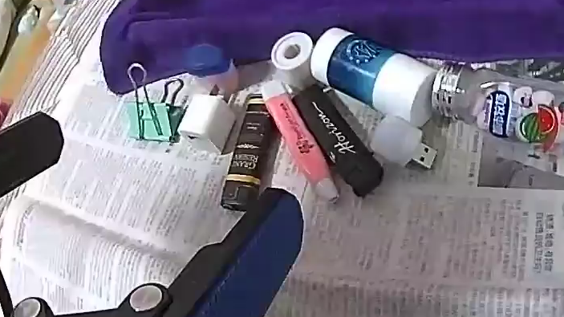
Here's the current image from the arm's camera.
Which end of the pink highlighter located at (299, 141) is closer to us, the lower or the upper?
lower
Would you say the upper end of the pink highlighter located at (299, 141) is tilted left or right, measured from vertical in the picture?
left
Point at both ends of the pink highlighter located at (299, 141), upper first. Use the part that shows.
(267, 81) and (334, 200)
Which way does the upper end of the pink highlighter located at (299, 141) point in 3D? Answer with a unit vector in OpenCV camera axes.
(-0.41, -0.76, 0.50)
